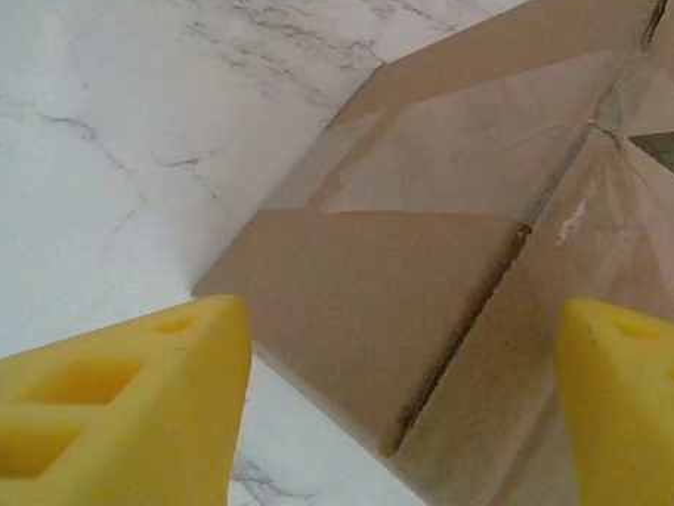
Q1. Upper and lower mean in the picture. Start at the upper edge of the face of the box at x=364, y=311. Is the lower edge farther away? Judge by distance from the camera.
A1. no

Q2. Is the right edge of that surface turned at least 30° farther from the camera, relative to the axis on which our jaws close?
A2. no

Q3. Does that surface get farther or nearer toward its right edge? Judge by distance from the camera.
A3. nearer

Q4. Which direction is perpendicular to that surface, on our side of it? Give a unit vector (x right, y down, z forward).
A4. x=-0.72, y=-0.60, z=-0.35

